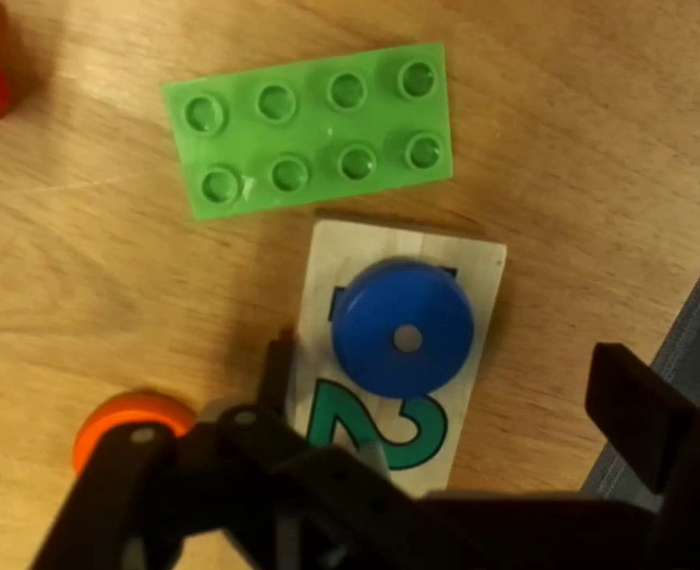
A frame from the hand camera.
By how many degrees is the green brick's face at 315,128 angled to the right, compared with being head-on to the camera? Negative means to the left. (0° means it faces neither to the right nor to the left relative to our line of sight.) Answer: 4
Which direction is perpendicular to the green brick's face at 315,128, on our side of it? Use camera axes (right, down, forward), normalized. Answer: x=0.12, y=0.32, z=-0.94
